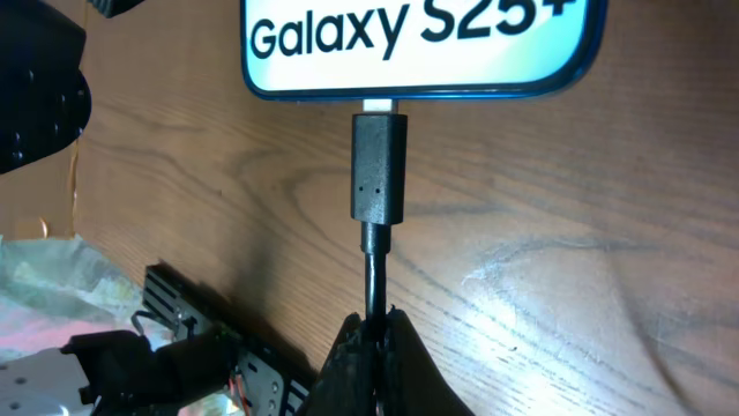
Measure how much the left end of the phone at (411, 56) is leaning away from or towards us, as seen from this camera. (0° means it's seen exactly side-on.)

24 degrees away

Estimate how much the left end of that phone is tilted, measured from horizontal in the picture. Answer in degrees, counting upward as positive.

-1

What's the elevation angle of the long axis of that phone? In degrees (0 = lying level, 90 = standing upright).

10 degrees

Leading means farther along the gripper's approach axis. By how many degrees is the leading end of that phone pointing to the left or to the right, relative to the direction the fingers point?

64 degrees left

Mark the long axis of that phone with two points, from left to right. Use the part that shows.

(241, 61) and (599, 52)

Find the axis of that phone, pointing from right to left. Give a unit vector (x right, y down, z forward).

(-0.90, -0.15, 0.42)

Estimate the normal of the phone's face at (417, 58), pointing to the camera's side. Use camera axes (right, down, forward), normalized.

(-0.44, 0.16, -0.88)

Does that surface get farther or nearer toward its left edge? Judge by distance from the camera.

farther

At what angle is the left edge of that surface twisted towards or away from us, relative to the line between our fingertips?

26 degrees away

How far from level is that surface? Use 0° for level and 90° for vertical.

12 degrees

